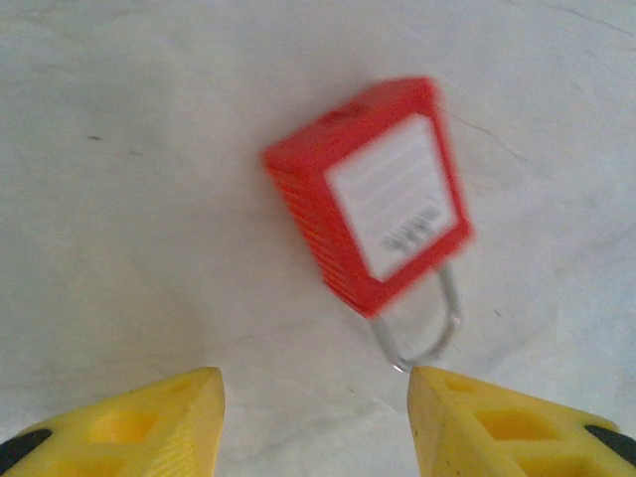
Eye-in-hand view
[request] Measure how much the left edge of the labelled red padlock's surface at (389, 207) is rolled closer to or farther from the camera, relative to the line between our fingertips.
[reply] closer by 26°
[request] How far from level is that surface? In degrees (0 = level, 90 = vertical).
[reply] 1°
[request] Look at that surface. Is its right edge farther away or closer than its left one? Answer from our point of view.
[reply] farther away
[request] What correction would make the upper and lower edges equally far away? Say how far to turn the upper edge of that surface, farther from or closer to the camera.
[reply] turn it farther from the camera by 16°
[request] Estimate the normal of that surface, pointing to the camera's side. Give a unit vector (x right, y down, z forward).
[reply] (0.46, 0.28, -0.84)
